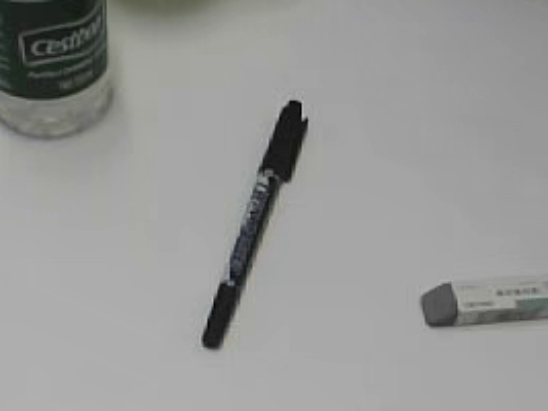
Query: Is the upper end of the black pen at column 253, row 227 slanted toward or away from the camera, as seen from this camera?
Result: Away from the camera.
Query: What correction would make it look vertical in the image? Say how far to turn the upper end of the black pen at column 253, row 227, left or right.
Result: Turn it left by 21°.
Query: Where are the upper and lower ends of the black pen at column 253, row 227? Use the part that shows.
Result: column 300, row 102 and column 208, row 348
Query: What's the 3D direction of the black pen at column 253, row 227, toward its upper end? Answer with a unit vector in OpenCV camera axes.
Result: [0.26, -0.71, 0.66]
